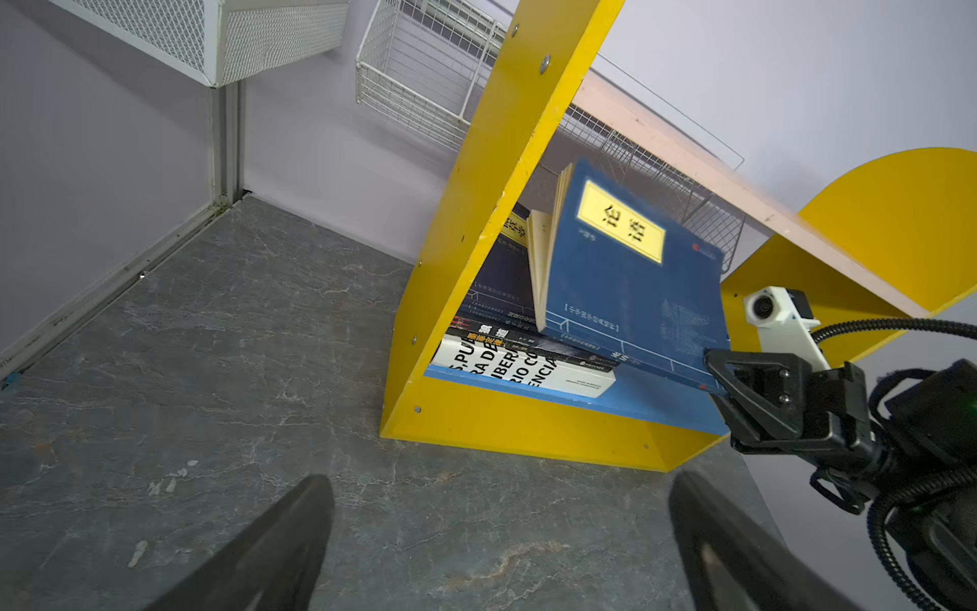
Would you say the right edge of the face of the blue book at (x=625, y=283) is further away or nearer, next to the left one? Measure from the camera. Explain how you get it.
Normal (right, down, forward): x=0.43, y=-0.27, z=-0.86
Result: further away
